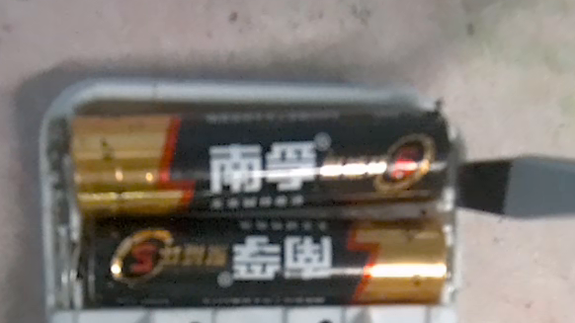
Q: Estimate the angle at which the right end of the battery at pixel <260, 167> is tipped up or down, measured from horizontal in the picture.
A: 0 degrees
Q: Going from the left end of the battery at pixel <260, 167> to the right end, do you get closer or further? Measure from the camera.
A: Further
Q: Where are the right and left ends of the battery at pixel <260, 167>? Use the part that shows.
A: <451, 166> and <71, 168>
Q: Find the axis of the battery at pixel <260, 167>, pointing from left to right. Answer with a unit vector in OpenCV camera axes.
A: (0.98, 0.00, 0.19)
